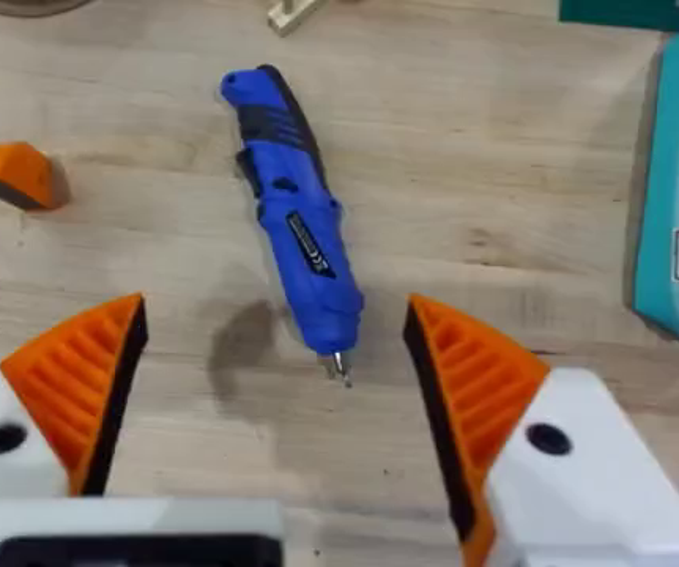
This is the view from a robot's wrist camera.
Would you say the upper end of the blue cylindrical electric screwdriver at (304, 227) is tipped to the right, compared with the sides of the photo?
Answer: No
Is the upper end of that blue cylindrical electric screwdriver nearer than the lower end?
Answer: No
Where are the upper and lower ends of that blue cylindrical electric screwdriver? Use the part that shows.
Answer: (257, 63) and (349, 385)
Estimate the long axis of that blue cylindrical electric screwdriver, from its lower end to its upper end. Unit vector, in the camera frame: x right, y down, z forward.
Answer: (-0.27, -0.96, 0.09)
